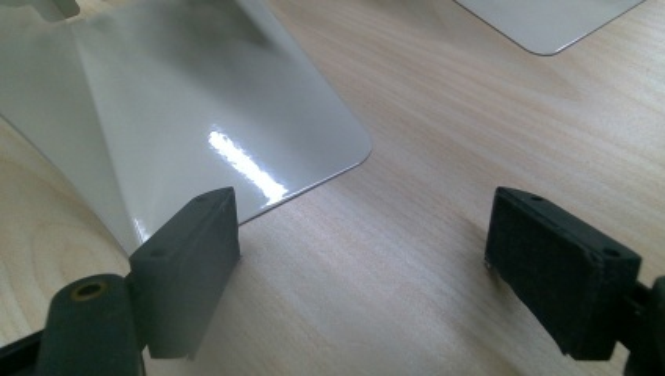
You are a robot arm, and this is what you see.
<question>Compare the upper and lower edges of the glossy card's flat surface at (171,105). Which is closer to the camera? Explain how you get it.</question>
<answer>Normal (right, down, forward): [-0.01, -0.49, -0.87]
Result: the lower edge</answer>
